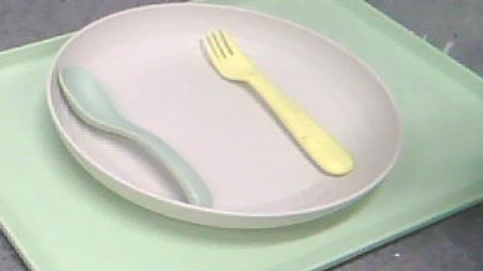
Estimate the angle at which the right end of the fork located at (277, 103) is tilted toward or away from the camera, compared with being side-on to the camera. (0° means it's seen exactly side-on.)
Toward the camera by 39 deg.

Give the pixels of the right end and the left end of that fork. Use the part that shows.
(348, 172) and (206, 34)

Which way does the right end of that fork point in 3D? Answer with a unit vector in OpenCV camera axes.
x=0.53, y=0.58, z=-0.62

